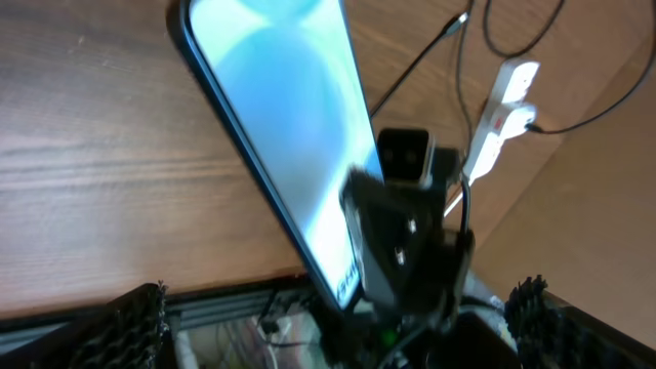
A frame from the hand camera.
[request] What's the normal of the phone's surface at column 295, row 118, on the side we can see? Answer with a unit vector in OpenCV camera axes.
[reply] x=0.78, y=0.25, z=-0.57
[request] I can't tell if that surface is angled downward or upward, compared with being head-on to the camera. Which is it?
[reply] Downward.
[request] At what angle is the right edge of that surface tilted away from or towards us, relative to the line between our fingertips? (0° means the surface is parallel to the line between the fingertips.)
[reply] Away from us by 52 deg.
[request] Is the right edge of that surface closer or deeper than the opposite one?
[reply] Deeper.
